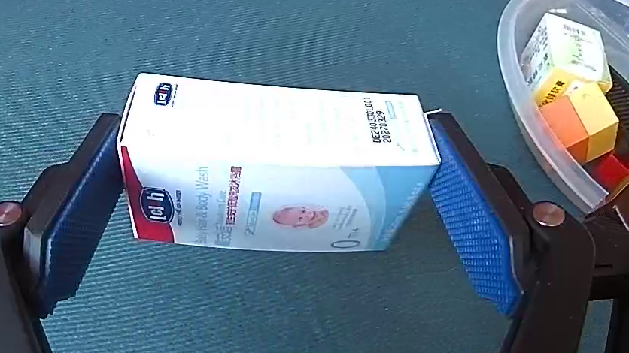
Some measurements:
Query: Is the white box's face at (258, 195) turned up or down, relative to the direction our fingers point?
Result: Down
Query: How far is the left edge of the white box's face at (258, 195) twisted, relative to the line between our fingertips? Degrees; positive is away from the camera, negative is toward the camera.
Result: 0
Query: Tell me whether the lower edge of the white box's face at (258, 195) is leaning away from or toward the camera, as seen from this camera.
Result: Away
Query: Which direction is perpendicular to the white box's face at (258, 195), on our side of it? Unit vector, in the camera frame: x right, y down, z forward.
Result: x=0.08, y=0.78, z=-0.62
